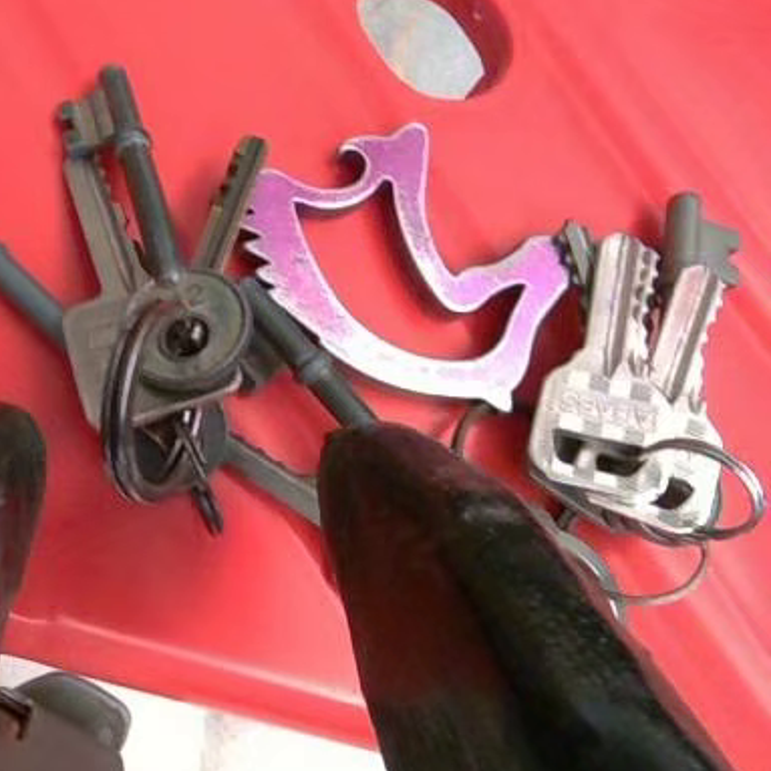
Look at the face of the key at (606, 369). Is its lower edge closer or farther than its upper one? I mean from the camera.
Closer.
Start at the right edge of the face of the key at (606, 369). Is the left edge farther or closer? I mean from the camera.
Closer.
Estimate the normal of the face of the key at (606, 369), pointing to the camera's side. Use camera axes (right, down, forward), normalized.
x=0.28, y=-0.39, z=-0.88
